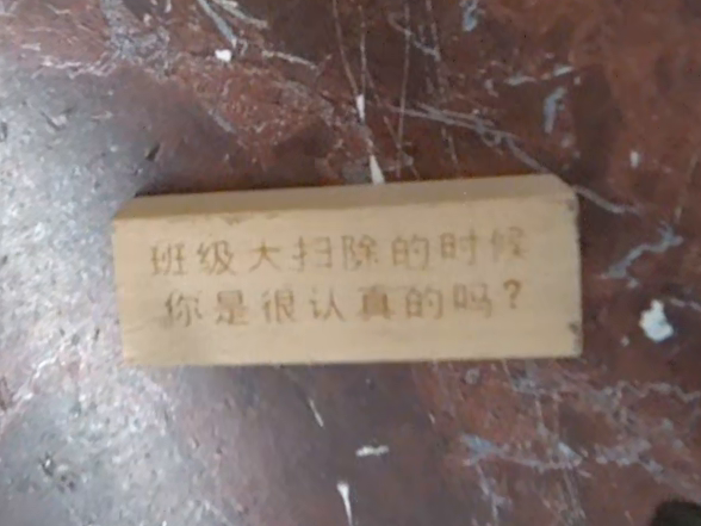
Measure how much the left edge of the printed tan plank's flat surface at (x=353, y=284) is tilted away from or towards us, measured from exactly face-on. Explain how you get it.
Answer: Normal (right, down, forward): x=0.00, y=0.32, z=-0.95
Result: 0 degrees
